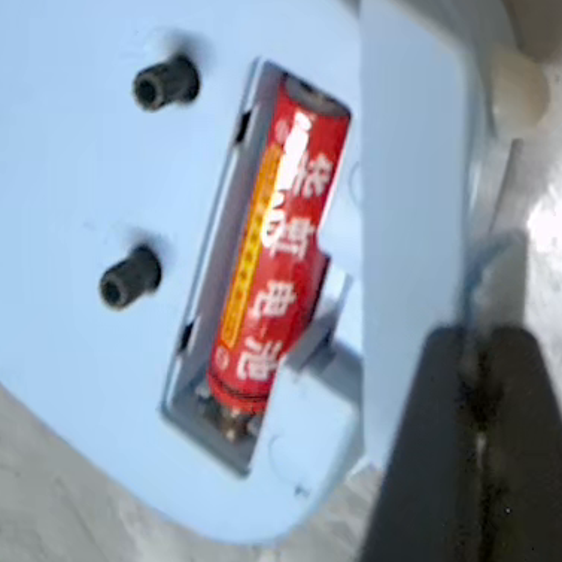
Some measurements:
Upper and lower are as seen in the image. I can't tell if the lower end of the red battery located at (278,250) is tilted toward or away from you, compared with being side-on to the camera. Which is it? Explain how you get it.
Ends: lower (231,437); upper (319,85)
Axis, upper to lower (right, down, forward): (-0.21, 0.82, 0.53)
Result: Away
